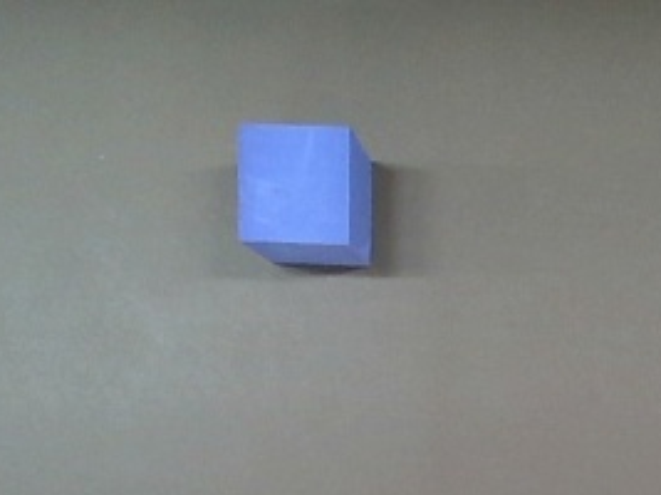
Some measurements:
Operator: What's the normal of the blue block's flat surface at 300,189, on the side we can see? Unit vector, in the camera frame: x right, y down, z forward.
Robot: x=-0.24, y=-0.19, z=-0.95
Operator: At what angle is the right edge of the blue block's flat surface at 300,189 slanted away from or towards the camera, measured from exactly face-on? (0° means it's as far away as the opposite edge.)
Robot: towards by 16 deg
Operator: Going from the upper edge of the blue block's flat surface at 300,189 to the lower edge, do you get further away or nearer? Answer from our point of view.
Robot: nearer
